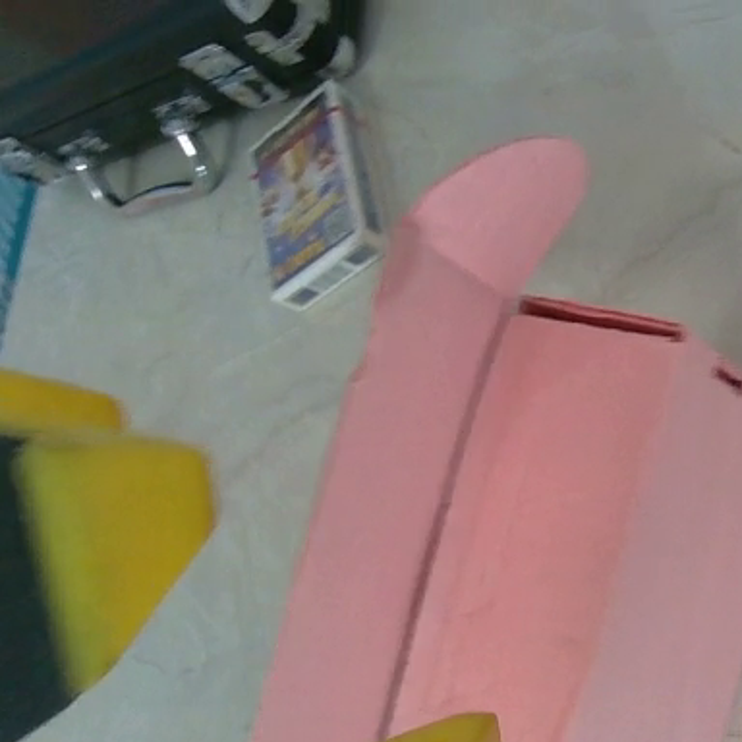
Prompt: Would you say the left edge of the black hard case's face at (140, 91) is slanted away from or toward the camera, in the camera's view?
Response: away from the camera

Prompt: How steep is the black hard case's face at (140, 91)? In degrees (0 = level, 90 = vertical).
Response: 82°

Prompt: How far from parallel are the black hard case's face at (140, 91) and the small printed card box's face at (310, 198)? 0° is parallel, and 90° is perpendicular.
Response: 81°

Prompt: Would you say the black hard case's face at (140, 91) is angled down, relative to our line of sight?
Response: yes

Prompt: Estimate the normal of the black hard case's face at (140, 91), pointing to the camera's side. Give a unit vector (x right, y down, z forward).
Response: x=-0.22, y=0.92, z=-0.33

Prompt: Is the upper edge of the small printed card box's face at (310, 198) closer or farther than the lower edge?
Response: farther

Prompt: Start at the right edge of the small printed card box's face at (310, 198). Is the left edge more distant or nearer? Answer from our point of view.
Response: more distant

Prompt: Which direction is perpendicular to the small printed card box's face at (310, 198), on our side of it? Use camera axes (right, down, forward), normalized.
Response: x=-0.72, y=-0.24, z=-0.66

